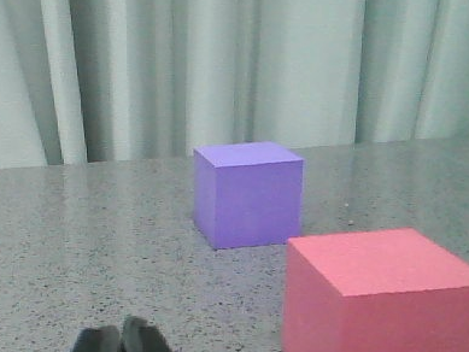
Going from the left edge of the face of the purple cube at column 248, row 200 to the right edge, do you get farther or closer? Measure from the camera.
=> farther
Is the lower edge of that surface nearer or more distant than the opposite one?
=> more distant
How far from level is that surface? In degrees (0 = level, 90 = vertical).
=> 89°
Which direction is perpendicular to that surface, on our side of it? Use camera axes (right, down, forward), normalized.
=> [0.30, 0.28, -0.91]
